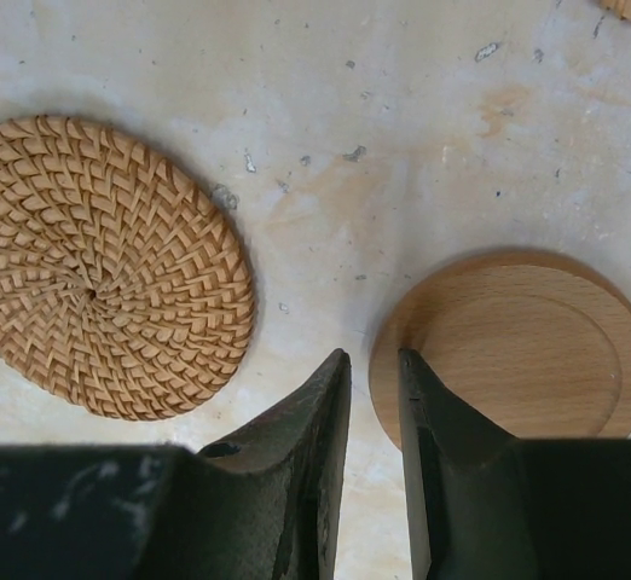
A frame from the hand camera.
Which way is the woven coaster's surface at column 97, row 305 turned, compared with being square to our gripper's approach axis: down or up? Up
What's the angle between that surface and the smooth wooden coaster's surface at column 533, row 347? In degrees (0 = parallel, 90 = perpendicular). 0°
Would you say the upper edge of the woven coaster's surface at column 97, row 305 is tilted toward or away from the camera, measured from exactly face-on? Toward
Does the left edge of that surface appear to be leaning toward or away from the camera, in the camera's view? Away
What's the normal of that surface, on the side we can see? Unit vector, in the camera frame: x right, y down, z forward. [-0.24, 0.42, -0.88]
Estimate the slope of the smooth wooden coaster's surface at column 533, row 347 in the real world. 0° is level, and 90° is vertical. 1°
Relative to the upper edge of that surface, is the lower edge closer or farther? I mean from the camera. Farther
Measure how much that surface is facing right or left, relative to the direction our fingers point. Left by 8°
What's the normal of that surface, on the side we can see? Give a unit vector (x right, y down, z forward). [-0.24, 0.42, -0.87]
